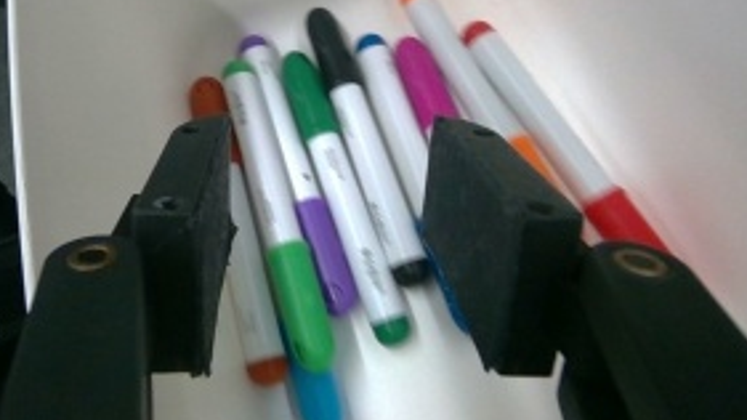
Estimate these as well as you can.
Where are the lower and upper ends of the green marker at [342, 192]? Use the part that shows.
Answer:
[397, 343] and [291, 53]
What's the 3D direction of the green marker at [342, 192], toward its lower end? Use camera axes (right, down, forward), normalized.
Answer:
[0.34, 0.92, -0.21]
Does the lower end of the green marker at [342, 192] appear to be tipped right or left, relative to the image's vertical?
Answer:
right
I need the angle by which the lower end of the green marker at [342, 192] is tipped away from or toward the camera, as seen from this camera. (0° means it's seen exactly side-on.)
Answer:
toward the camera by 16°
